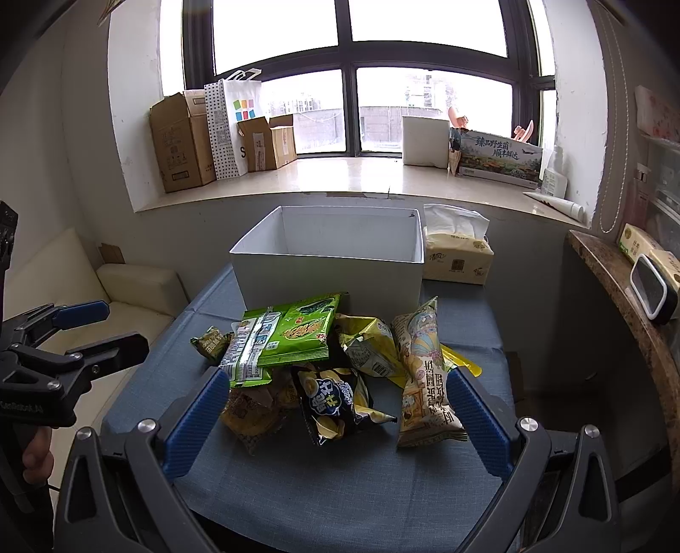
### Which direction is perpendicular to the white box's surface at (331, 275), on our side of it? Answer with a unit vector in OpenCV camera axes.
[-0.21, 0.56, -0.80]

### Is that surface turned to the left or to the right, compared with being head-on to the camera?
To the left

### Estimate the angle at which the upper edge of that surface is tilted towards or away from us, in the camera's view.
35 degrees towards us

